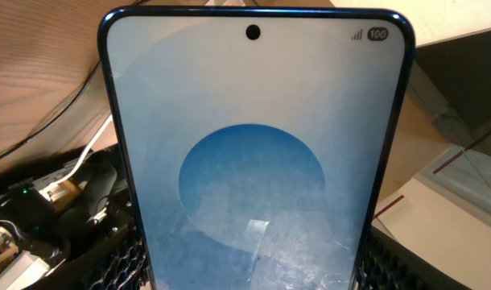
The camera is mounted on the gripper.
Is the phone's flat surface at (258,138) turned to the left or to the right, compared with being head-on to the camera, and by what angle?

0 deg

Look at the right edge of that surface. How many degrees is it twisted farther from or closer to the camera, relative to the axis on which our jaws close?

1 deg closer to the camera

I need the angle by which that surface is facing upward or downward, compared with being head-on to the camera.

20 deg downward

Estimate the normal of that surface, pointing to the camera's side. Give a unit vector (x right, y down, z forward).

(-0.05, 0.36, -0.93)

